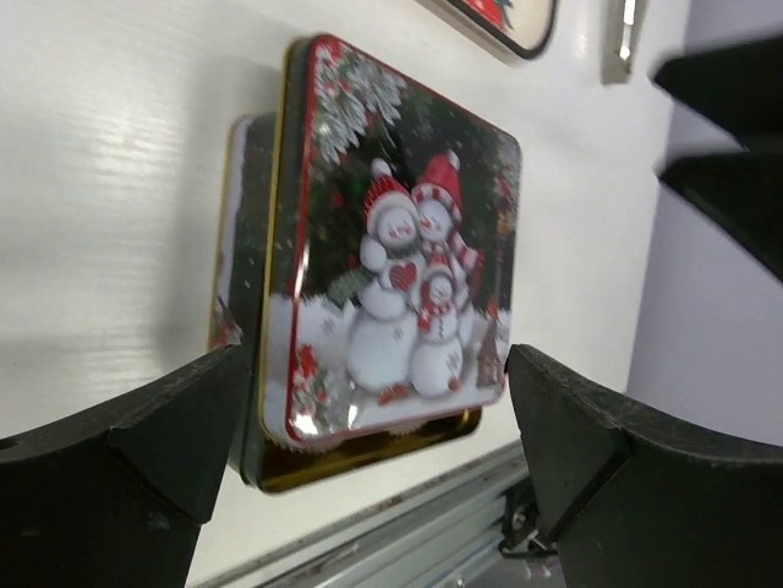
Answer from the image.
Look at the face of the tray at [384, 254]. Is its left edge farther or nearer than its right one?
nearer
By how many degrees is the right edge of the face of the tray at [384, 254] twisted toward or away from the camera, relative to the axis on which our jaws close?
away by 46°
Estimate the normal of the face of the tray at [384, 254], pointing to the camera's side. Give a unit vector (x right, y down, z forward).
x=0.71, y=0.07, z=-0.70
